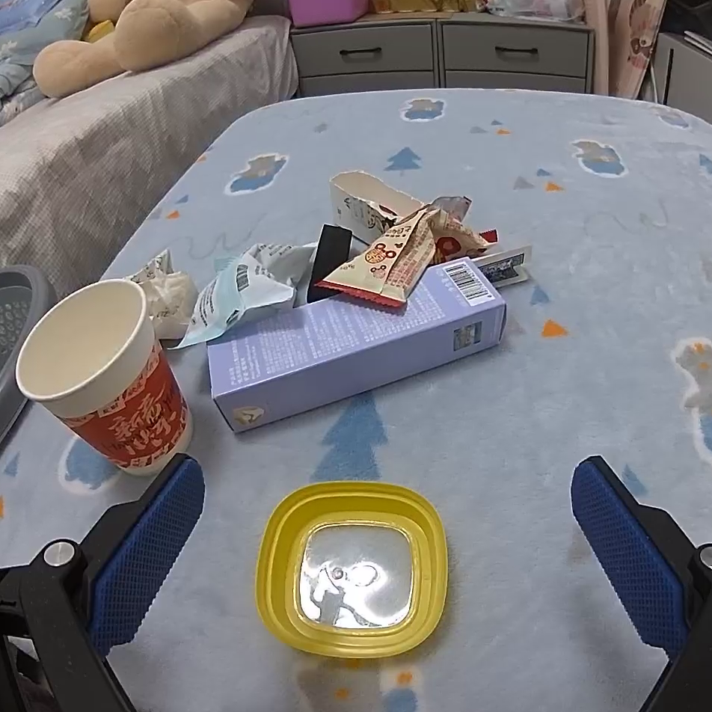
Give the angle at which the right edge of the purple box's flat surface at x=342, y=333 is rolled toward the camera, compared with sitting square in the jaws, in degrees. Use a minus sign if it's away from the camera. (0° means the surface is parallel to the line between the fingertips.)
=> 4
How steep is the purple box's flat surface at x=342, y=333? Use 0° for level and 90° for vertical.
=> 1°
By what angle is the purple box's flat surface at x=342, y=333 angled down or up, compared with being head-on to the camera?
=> 43° up
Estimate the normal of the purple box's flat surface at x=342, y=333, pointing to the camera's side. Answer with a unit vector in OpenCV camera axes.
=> x=-0.13, y=-0.64, z=-0.76
